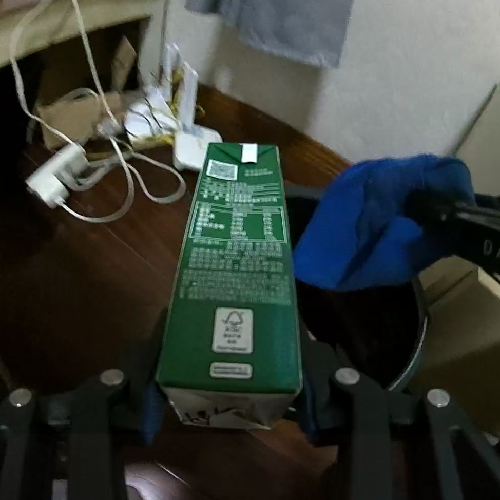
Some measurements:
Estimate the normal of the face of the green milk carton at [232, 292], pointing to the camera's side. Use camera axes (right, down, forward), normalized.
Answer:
x=0.05, y=-0.69, z=-0.72
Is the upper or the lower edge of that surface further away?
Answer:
upper
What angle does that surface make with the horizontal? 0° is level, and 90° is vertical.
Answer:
15°
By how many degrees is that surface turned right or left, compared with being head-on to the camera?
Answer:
1° right
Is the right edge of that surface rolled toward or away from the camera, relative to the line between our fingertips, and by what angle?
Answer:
1° toward
